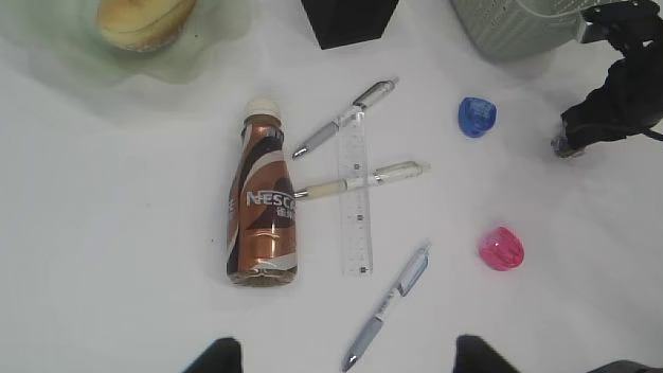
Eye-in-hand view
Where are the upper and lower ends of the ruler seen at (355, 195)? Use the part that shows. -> (351, 112) and (359, 276)
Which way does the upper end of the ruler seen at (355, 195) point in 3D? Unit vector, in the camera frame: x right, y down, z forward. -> [-0.04, -0.95, 0.32]
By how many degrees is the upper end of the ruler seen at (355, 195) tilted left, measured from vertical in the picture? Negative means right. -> 3
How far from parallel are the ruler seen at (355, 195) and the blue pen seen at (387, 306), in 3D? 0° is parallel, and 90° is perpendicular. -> 40°
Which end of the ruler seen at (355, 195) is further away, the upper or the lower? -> upper
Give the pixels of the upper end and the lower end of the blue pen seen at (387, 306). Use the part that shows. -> (431, 243) and (342, 370)
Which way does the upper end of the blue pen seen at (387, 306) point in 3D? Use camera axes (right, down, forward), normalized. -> [0.58, -0.68, 0.44]
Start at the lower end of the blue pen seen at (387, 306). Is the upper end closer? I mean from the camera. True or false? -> false
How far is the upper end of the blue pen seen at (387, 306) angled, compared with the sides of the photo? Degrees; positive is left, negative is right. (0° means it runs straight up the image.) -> -35
